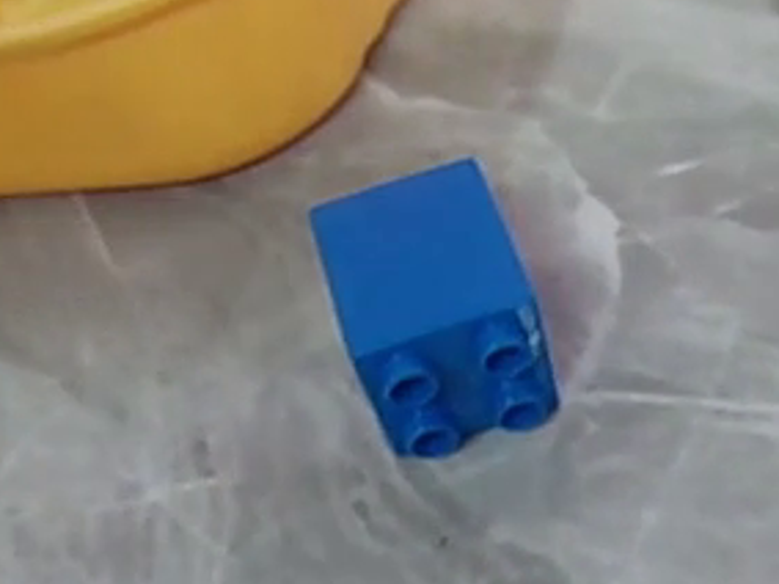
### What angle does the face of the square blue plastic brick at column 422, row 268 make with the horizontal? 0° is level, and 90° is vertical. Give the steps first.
Normal (right, down, forward): (-0.24, -0.64, -0.73)
Up: (-0.25, -0.64, -0.73)
Result: 1 deg.

